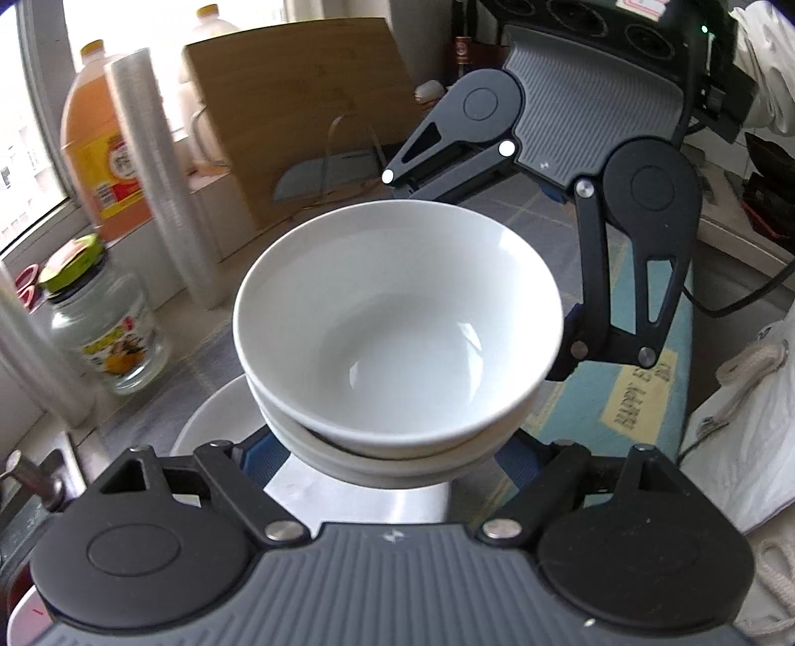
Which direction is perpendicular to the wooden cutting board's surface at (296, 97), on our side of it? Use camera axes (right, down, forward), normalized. (0.72, 0.11, -0.69)
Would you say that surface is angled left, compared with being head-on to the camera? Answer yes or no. no
